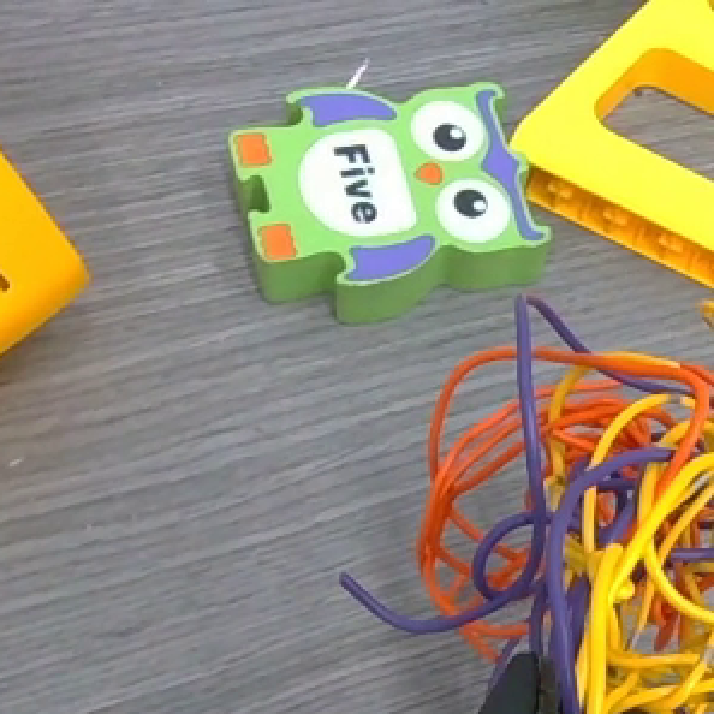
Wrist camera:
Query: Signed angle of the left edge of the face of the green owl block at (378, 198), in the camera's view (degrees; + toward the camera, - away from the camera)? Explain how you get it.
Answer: Normal (right, down, forward): (0.02, -0.46, -0.89)
Result: 3
